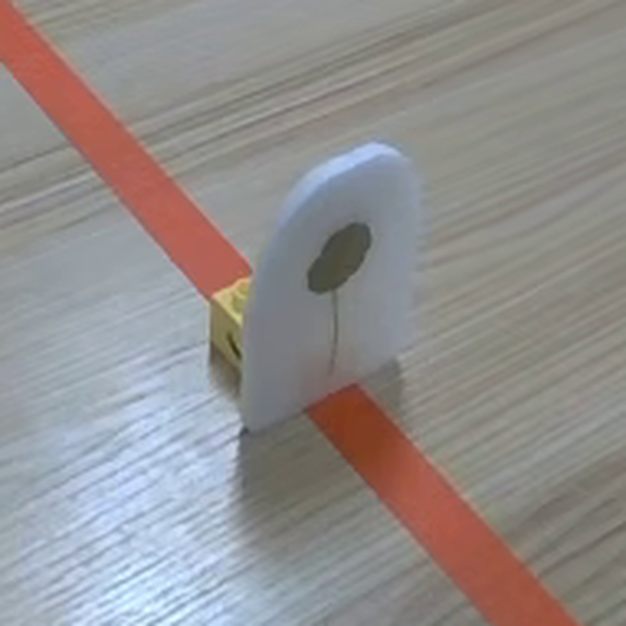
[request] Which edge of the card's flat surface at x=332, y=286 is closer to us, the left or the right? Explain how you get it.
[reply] Normal (right, down, forward): (0.57, 0.55, -0.61)
Result: The left edge.
